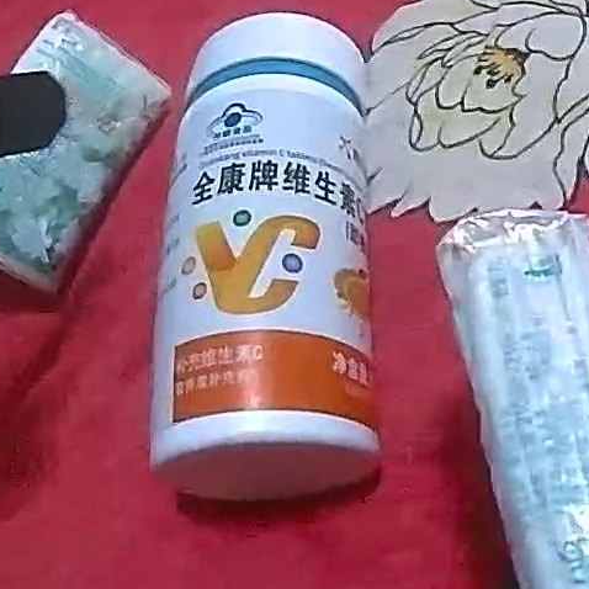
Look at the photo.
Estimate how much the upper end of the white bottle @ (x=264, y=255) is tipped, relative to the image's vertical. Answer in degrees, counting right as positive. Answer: 4
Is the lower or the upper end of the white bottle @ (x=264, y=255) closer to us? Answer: Lower.
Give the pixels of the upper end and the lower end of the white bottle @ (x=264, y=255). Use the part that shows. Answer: (x=292, y=13) and (x=262, y=499)
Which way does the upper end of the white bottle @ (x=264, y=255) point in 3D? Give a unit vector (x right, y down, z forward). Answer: x=0.01, y=-0.88, z=0.47
